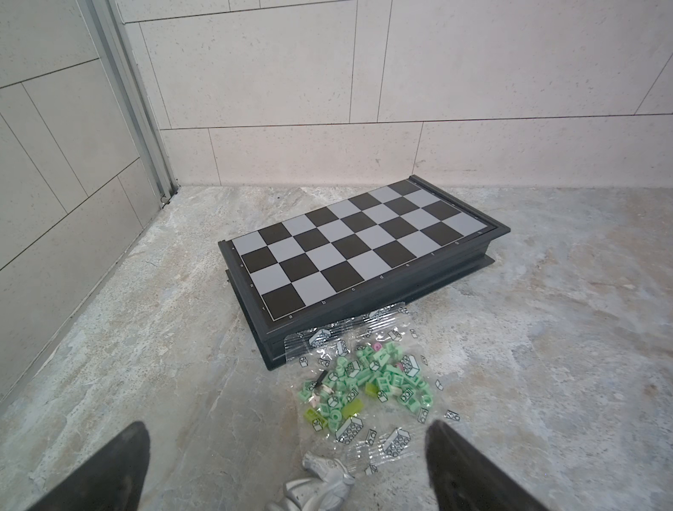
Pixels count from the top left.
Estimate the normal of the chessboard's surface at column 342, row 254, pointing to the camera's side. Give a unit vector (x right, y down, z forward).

x=0.04, y=-0.76, z=-0.65

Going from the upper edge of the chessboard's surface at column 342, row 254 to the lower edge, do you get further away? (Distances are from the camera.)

no

